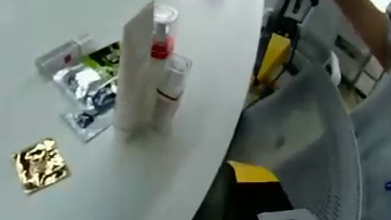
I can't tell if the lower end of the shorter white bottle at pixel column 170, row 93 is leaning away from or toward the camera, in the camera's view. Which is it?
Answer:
Away
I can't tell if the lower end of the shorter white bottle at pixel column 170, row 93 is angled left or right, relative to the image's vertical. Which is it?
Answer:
Left
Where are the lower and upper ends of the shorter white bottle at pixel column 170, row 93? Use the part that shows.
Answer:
column 158, row 131 and column 180, row 56
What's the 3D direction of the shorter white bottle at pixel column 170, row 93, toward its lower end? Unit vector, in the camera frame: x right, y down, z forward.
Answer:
[-0.29, 0.67, 0.69]
